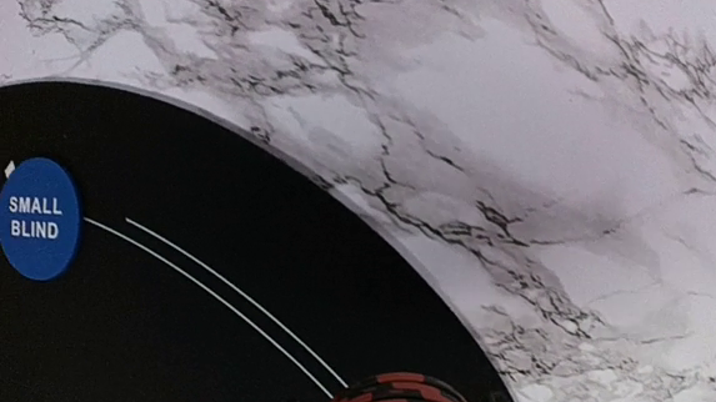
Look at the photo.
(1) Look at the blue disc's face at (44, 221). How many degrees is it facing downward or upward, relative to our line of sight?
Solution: 1 degree up
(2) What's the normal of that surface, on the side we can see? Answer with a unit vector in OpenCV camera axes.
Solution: [0.00, -0.06, -1.00]
